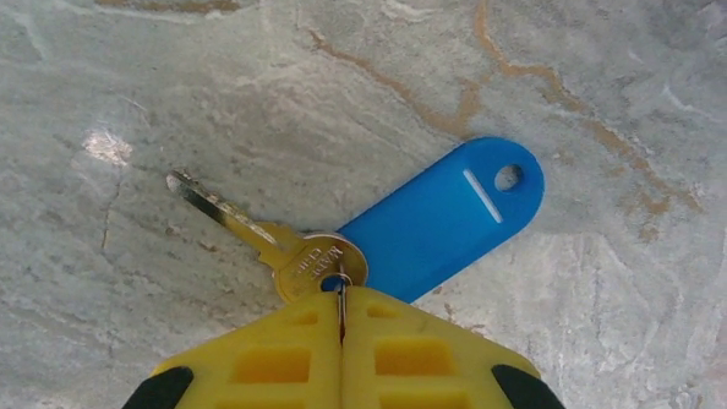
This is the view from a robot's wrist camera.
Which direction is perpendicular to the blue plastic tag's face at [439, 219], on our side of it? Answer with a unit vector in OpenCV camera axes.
x=0.15, y=0.43, z=-0.89
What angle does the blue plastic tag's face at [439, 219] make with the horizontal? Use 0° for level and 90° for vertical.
4 deg
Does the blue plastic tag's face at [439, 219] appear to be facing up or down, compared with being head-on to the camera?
Down
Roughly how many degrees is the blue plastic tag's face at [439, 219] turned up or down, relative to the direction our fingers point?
Up by 8 deg
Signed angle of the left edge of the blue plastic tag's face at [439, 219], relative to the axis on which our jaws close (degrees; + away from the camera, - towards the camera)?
-6
